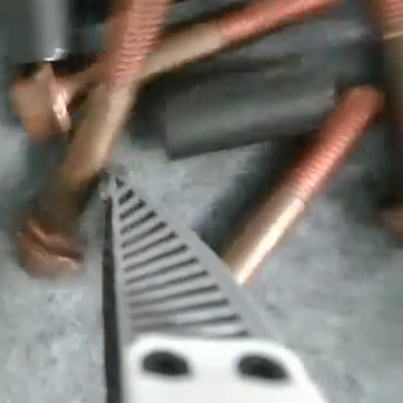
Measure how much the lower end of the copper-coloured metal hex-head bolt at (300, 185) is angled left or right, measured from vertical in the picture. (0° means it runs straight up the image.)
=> Left by 38°.
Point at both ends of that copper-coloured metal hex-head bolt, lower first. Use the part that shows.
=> (230, 275) and (375, 89)
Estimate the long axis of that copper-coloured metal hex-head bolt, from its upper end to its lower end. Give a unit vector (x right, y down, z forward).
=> [-0.60, 0.80, -0.04]
